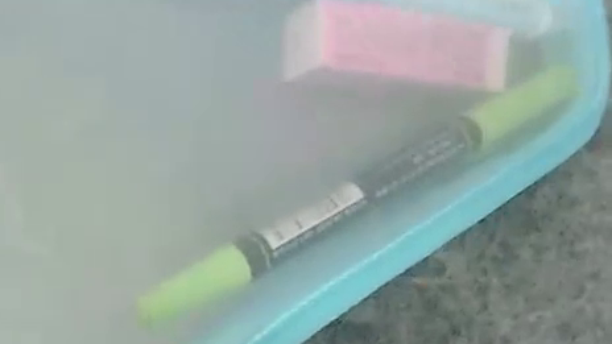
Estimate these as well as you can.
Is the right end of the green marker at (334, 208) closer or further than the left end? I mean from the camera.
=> further
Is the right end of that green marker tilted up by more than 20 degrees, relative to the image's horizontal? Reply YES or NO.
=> YES
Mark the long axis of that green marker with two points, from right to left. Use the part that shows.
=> (575, 72) and (139, 318)
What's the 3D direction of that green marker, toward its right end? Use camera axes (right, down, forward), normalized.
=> (0.82, -0.44, 0.35)
